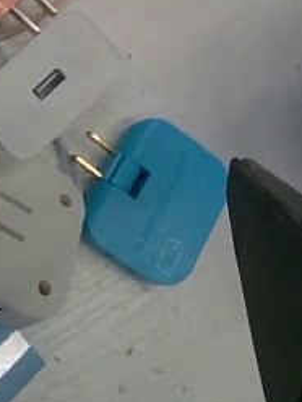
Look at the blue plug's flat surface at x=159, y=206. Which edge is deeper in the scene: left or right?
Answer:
right
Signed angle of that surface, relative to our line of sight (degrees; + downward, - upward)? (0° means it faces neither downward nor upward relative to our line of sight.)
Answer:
-2
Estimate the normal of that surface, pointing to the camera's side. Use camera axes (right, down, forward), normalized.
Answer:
(0.43, -0.04, -0.90)
